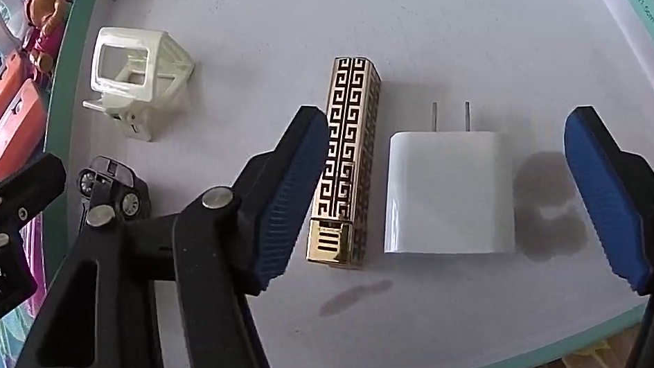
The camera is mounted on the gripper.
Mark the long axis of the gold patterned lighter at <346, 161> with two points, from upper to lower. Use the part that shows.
<360, 56> and <335, 266>

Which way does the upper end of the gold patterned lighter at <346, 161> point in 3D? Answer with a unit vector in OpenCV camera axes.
x=0.14, y=-0.97, z=0.18

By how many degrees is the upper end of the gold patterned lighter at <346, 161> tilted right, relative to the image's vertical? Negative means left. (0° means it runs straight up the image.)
7

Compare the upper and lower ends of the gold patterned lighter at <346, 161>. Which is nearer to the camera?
the lower end

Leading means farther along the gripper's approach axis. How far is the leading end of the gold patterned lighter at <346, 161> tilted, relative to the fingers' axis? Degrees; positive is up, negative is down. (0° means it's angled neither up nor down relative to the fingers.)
39

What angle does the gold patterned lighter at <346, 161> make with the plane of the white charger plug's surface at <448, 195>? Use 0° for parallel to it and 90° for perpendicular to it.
0°

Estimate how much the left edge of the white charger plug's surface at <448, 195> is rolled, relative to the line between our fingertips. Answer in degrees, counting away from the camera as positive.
3

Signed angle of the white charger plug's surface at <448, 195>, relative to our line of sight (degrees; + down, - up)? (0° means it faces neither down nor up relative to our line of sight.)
-10

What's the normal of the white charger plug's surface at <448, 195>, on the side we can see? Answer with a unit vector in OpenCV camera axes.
x=-0.29, y=-0.21, z=-0.93

